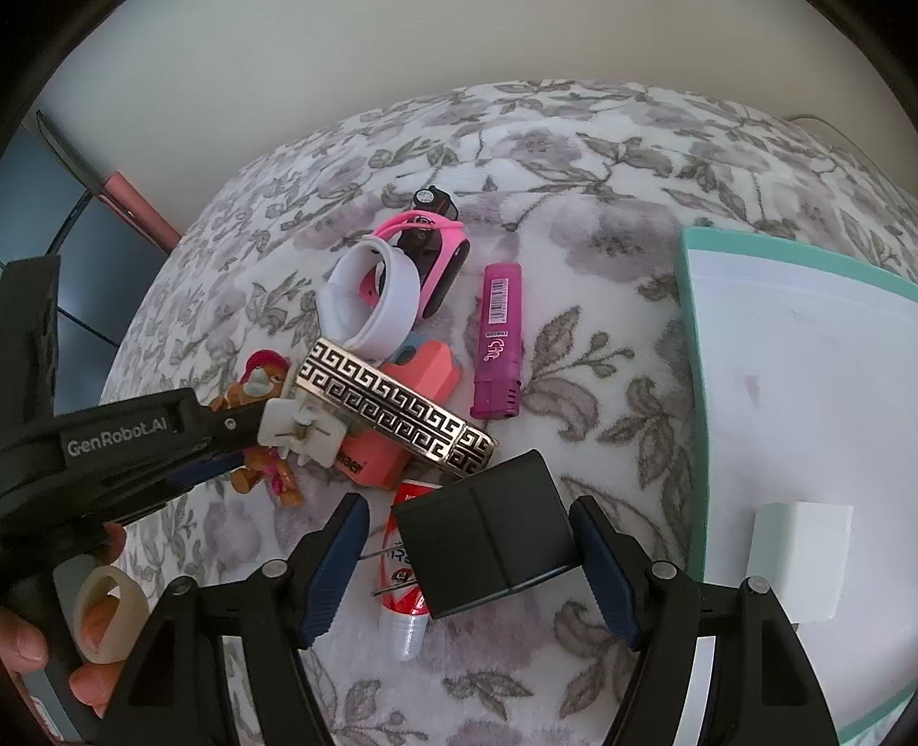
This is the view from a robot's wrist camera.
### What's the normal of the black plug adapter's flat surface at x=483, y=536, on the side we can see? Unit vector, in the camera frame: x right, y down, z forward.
[-0.01, -0.45, -0.89]

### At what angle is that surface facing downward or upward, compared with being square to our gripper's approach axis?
Upward by 36 degrees

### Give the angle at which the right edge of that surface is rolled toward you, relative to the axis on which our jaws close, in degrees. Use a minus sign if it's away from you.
0

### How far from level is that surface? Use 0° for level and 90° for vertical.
19 degrees

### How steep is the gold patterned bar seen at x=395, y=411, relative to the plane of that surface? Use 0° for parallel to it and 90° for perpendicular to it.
15 degrees

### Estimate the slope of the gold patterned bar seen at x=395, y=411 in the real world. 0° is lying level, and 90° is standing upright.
31 degrees

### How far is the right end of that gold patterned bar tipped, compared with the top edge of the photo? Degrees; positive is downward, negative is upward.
31

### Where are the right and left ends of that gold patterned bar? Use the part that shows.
x=487, y=465 and x=306, y=355

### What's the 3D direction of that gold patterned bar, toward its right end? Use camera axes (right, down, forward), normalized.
[0.85, 0.52, 0.02]

